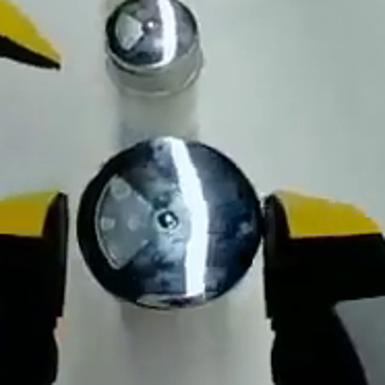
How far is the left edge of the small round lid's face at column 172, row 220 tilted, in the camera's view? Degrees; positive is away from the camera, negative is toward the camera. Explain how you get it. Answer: Normal (right, down, forward): [0.08, -0.23, -0.97]
Result: -2
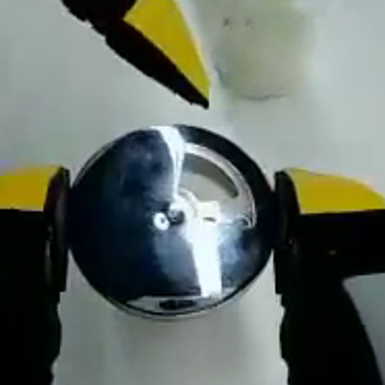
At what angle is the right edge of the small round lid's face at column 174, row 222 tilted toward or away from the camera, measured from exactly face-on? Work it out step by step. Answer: Normal (right, down, forward): [-0.03, -0.31, -0.95]
Result: Toward by 4 degrees
